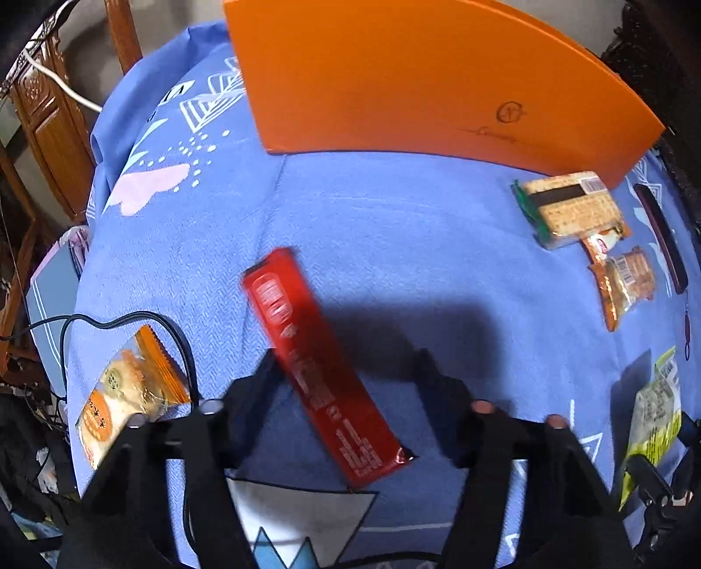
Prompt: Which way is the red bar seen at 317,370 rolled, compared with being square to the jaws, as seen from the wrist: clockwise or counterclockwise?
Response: counterclockwise

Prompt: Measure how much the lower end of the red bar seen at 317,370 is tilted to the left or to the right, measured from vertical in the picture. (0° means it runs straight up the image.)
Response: 27° to the right

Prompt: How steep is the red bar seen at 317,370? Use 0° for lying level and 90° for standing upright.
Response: 1°

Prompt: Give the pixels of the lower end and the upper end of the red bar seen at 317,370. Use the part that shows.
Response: 380,480 and 263,254

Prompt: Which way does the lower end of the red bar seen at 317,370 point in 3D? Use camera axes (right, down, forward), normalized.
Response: [0.47, 0.82, -0.31]

